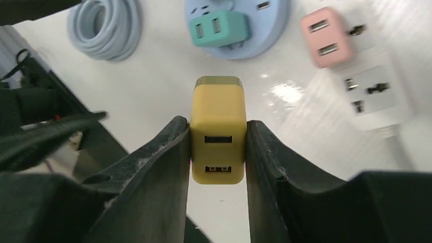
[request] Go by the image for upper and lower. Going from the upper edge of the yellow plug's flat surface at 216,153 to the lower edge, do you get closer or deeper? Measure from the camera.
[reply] deeper
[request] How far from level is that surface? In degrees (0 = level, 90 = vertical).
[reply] 35 deg
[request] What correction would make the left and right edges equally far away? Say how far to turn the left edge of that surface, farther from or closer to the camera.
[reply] turn it closer to the camera by 1 deg
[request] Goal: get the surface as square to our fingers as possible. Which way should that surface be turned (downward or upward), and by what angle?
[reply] turn it down by 24 deg
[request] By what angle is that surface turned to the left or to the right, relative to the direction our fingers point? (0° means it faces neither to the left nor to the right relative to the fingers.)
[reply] right by 1 deg
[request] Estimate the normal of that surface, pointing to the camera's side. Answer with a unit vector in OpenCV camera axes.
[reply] x=-0.02, y=0.54, z=-0.84
